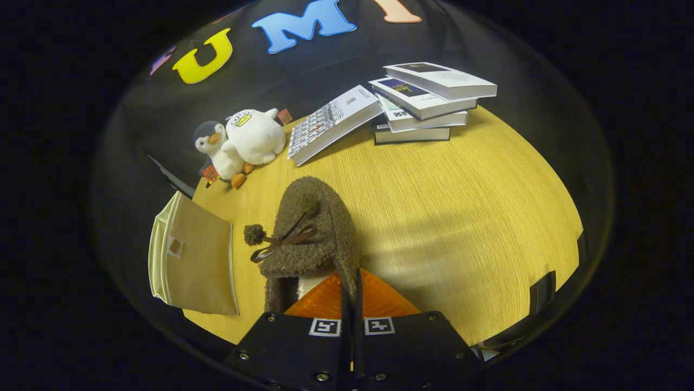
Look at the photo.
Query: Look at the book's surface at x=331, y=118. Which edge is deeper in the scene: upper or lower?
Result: The upper edge.
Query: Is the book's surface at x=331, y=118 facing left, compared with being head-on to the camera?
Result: Yes.
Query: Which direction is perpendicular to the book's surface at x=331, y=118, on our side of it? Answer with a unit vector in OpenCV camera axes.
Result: (-0.57, -0.42, -0.71)
